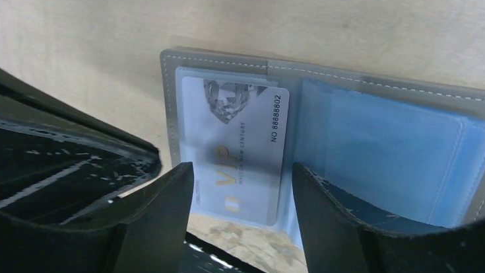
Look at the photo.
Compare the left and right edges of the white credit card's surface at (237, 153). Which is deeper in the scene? Left
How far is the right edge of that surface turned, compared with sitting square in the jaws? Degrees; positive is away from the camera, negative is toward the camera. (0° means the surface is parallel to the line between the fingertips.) -18
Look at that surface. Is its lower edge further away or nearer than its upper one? Further away
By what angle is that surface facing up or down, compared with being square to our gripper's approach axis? Up by 22 degrees
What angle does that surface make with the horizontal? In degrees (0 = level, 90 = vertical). 8 degrees
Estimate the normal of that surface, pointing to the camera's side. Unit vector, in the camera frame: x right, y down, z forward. x=-0.32, y=0.44, z=-0.84
